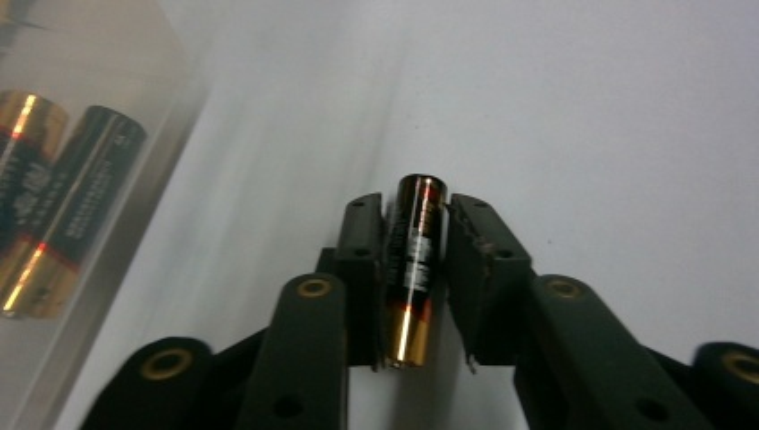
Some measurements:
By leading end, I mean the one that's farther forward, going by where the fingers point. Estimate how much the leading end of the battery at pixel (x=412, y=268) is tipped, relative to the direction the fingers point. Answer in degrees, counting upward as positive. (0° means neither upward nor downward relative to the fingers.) 55
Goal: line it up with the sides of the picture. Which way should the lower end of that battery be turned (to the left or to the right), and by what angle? turn it right by 5°
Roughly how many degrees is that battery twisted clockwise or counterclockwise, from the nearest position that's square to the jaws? CW by 8°
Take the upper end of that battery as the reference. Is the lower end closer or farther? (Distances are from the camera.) closer
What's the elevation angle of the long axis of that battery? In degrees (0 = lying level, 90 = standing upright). 4°
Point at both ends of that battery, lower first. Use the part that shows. (x=404, y=367) and (x=420, y=174)
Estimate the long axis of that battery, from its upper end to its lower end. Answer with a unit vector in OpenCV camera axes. x=-0.11, y=0.95, z=-0.31
